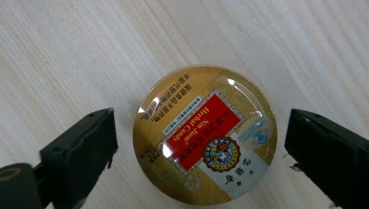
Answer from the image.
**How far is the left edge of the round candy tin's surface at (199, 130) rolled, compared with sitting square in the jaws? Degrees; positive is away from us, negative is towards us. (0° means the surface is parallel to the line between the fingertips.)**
2

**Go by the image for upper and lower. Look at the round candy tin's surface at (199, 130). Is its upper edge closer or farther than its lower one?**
Closer.

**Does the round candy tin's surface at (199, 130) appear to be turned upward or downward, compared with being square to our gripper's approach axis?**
Up.

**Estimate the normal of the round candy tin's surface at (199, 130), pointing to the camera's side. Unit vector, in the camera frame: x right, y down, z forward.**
(-0.02, 0.08, -1.00)

